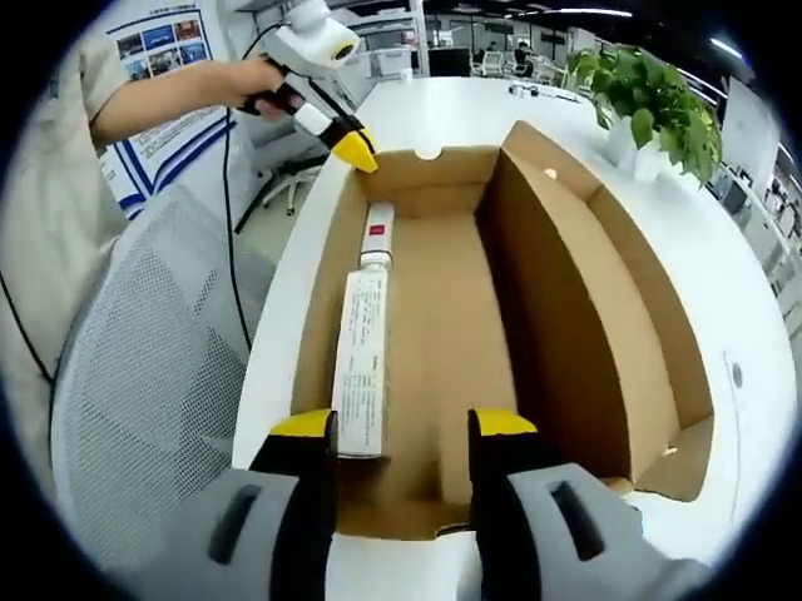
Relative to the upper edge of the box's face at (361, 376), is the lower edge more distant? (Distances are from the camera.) nope
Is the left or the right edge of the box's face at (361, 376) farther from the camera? left
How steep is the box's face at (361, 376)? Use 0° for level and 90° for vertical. 2°
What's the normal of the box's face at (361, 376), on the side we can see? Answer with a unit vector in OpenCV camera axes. (-0.10, -0.56, -0.82)
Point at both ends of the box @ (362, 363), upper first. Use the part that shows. (368, 267) and (359, 458)
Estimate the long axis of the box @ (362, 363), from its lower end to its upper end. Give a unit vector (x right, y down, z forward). (-0.02, -0.82, 0.57)
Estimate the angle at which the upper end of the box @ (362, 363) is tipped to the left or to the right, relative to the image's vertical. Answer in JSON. {"direction": "right", "degrees": 2}
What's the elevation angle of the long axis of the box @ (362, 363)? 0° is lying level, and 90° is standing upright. 0°
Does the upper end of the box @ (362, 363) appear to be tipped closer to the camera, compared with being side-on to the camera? nope
